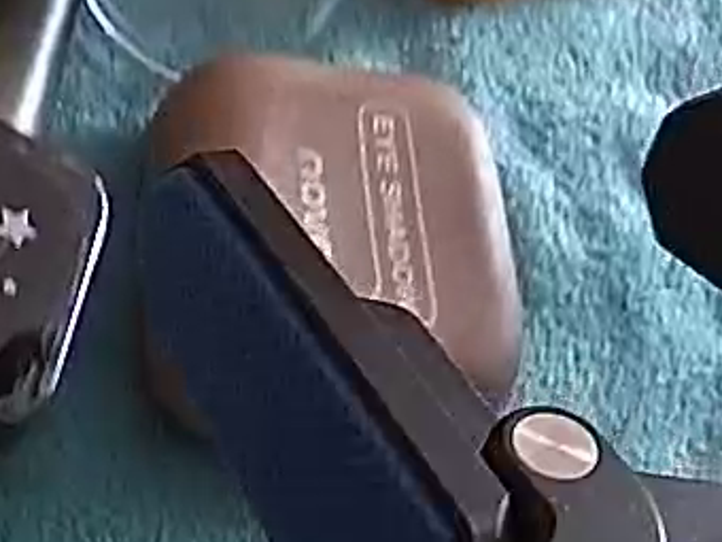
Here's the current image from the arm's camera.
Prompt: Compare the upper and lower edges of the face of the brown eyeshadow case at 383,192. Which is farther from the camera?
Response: the upper edge

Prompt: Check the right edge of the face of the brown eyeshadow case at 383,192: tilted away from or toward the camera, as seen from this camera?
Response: away from the camera

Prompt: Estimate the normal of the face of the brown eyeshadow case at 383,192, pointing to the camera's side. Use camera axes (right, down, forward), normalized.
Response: (0.53, -0.41, -0.74)

